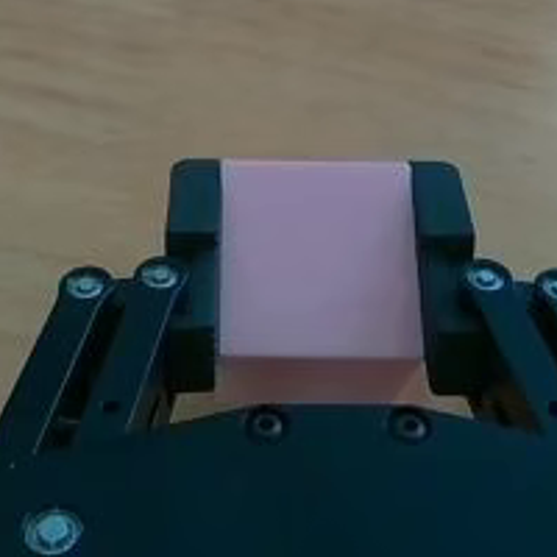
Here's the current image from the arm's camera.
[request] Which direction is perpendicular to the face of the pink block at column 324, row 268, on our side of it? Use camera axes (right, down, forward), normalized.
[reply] [0.01, -0.47, -0.88]
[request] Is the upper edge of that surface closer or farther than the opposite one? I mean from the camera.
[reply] Farther
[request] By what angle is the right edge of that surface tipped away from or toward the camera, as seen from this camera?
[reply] Away from the camera by 3 degrees
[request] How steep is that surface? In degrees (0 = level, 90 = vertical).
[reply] 11 degrees
